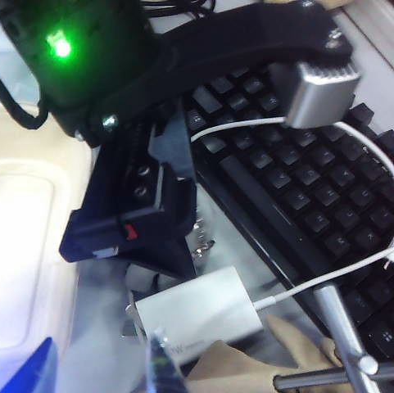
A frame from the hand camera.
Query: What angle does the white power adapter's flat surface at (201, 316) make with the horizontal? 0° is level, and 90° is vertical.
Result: 6 degrees
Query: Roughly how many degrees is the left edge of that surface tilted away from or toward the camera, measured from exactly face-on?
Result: 7 degrees toward
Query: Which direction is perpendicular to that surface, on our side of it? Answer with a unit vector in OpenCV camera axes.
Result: x=0.11, y=-0.40, z=-0.91
